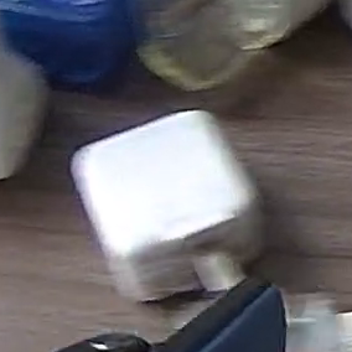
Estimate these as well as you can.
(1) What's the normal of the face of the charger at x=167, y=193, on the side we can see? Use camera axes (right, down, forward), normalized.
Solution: x=-0.12, y=-0.58, z=-0.80
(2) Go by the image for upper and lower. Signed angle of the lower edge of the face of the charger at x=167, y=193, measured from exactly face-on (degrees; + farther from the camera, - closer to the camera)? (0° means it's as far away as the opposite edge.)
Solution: -35
